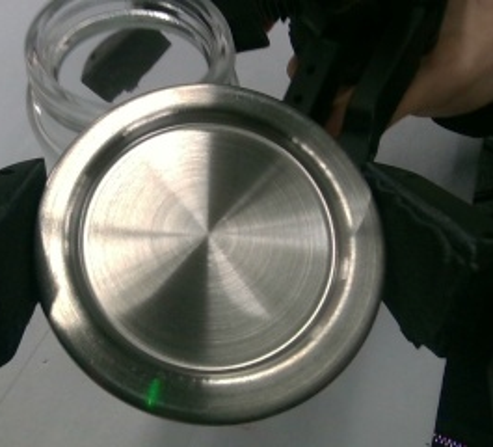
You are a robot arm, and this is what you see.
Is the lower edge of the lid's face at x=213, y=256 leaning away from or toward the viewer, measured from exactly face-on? toward the viewer
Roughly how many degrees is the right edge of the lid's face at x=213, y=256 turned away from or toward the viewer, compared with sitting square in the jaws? 0 deg
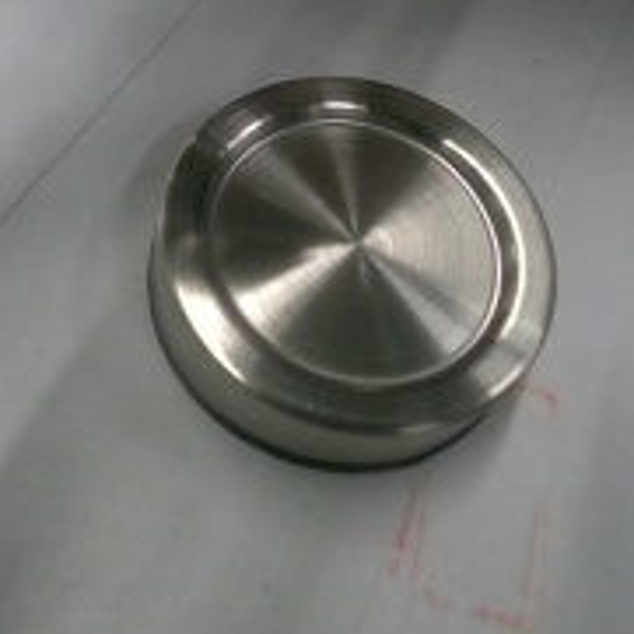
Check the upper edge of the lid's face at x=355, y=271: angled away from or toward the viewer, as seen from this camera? away from the viewer
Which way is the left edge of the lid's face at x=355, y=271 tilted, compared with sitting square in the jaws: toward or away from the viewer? toward the viewer
